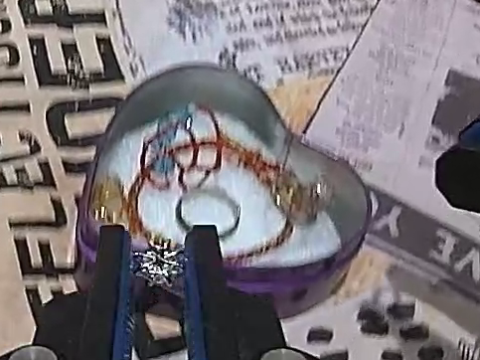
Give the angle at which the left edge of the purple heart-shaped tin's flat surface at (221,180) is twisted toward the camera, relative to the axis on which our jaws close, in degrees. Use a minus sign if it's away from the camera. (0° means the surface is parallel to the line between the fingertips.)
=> 5
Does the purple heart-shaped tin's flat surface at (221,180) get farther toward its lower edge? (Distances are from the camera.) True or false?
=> false
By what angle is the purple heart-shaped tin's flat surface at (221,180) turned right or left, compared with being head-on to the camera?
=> right by 13 degrees
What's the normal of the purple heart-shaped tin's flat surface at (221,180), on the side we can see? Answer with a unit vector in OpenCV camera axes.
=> x=0.19, y=-0.66, z=-0.73
